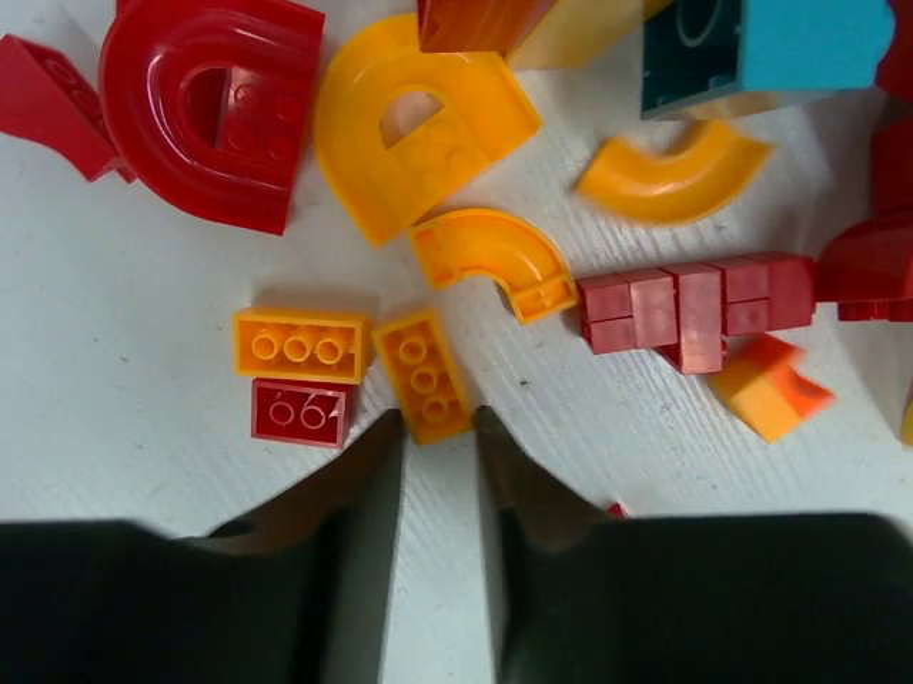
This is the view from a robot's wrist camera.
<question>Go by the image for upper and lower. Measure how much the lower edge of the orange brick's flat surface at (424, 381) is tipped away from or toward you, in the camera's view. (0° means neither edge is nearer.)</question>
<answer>18° away from me.</answer>
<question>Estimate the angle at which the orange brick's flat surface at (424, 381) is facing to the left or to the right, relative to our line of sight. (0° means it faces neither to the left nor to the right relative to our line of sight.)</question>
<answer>0°.</answer>
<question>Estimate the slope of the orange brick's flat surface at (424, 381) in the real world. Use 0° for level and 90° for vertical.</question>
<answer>6°.</answer>
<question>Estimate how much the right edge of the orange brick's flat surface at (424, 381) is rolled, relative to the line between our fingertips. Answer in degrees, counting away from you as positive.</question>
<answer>3</answer>
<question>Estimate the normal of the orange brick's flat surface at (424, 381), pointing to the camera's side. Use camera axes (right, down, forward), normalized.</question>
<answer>x=0.05, y=0.25, z=-0.97</answer>
